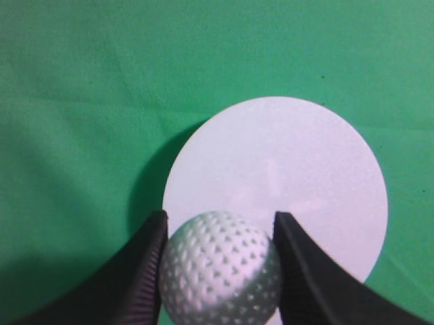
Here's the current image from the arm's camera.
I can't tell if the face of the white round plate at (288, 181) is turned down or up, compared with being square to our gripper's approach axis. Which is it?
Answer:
up
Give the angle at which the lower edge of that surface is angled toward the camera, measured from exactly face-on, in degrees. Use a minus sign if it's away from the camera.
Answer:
-3
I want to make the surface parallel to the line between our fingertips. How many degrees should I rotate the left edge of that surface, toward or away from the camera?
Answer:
turn it 2 degrees away from the camera
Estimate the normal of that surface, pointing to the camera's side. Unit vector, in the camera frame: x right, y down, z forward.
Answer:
x=0.04, y=0.00, z=-1.00
